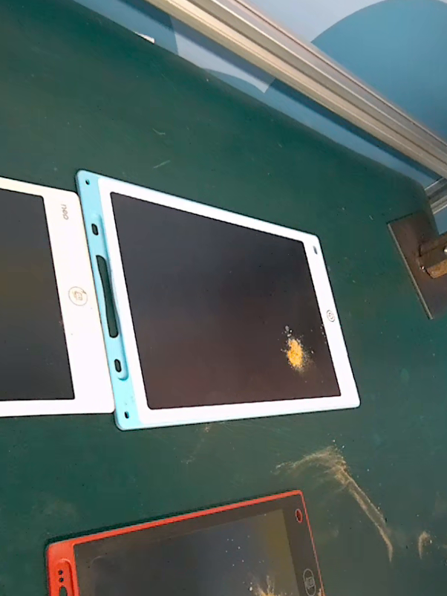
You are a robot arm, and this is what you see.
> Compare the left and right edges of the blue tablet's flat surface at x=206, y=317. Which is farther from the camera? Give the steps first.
Normal (right, down, forward): x=0.61, y=-0.37, z=-0.70
Result: right
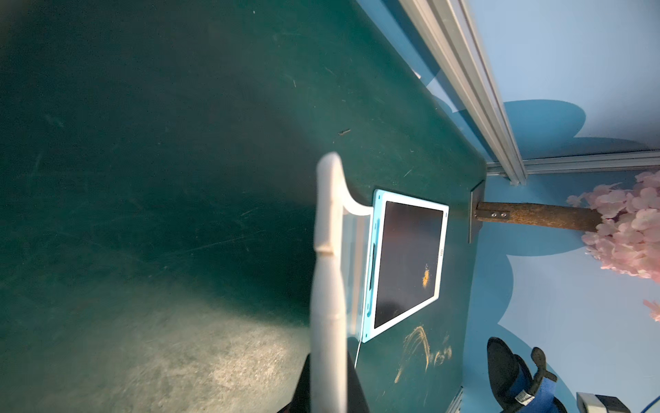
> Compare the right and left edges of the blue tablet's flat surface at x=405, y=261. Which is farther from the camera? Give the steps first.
Normal (right, down, forward): x=0.71, y=0.08, z=-0.70
Result: right
